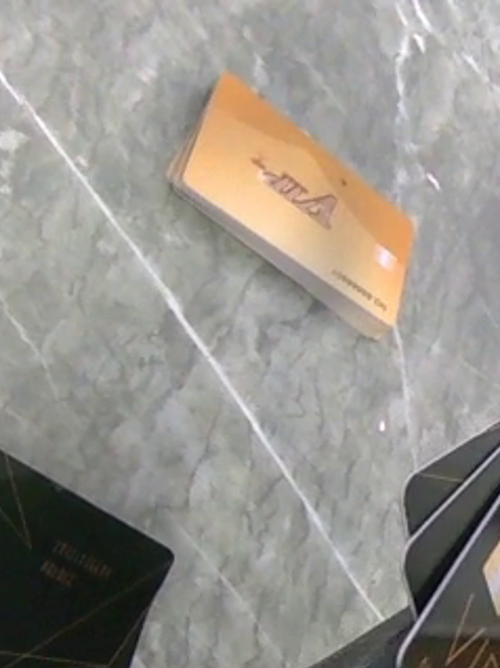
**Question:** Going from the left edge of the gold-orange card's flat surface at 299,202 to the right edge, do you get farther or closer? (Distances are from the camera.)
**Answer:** farther

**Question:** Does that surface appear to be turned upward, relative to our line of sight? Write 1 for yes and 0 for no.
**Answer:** 1

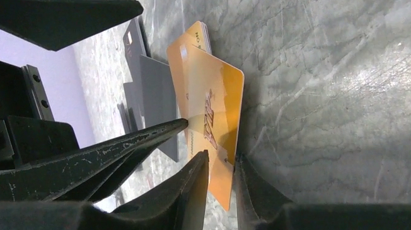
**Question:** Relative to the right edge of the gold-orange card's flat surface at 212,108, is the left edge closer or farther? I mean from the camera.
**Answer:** farther

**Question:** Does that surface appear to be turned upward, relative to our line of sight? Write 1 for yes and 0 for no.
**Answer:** 0

